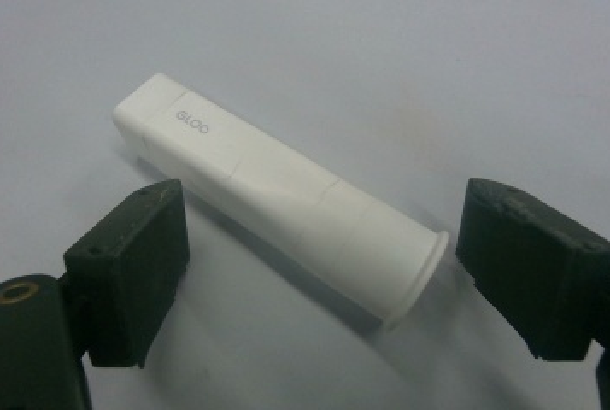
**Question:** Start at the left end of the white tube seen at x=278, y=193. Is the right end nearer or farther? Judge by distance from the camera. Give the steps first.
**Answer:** Ends: right x=422, y=290; left x=127, y=91
Axis, left to right (right, down, forward): x=0.81, y=0.54, z=-0.24
Result: Nearer.

